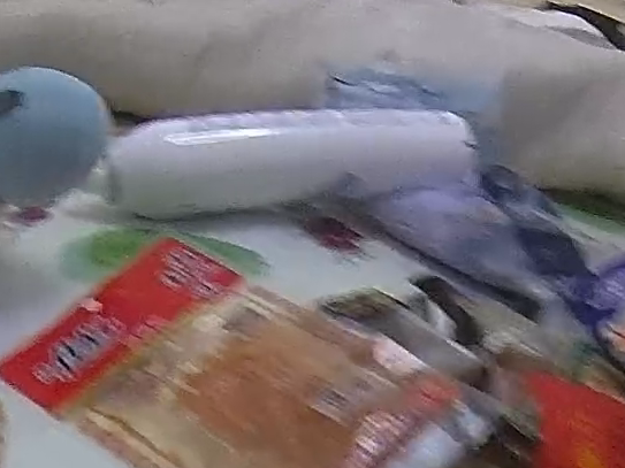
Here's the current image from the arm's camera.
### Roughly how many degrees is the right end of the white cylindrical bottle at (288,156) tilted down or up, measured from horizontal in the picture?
Up by 6 degrees

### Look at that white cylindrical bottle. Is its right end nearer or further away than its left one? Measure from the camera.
Further away

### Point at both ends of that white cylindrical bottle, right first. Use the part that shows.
(475,147) and (103,183)

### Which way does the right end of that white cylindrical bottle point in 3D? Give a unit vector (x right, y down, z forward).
x=0.92, y=-0.11, z=0.36

